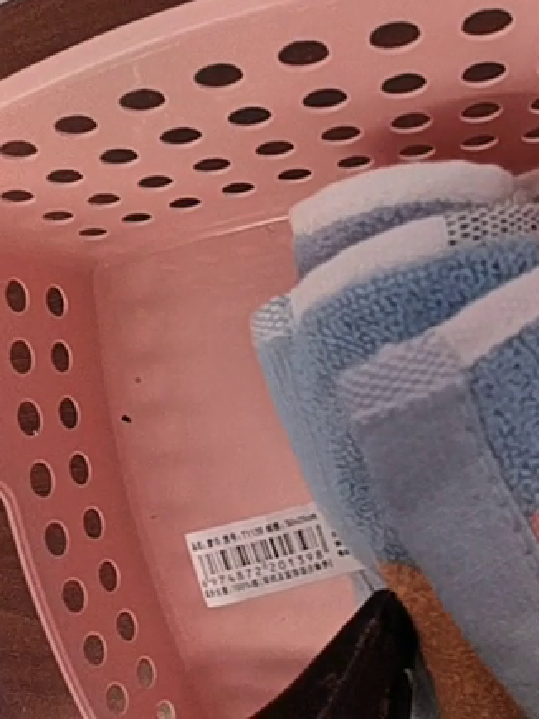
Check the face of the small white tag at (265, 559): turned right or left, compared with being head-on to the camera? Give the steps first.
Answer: Normal (right, down, forward): [-0.33, 0.00, -0.94]
Result: left
